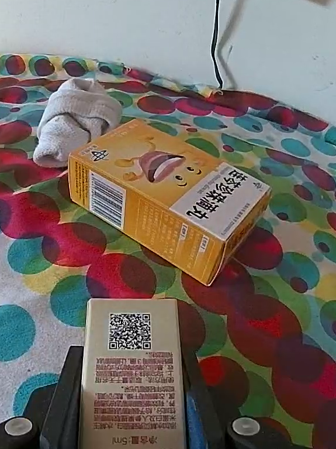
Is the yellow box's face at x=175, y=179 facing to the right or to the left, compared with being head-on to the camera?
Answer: To the right
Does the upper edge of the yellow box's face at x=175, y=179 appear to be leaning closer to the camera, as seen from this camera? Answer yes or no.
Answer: No
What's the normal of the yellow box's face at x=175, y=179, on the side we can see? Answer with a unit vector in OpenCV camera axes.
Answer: [0.14, -0.70, -0.70]
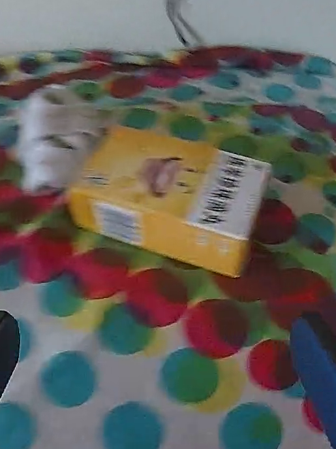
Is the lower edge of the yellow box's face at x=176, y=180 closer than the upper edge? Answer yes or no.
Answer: Yes
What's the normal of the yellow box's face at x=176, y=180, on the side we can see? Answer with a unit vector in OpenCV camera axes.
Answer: [-0.03, -0.61, -0.79]
